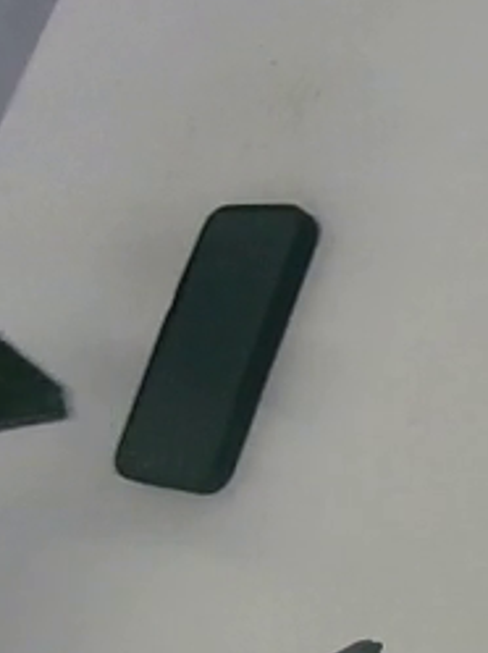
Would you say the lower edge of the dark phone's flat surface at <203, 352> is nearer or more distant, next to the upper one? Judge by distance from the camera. nearer
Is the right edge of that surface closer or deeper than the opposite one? closer
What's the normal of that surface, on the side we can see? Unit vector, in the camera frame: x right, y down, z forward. x=-0.70, y=-0.43, z=-0.57
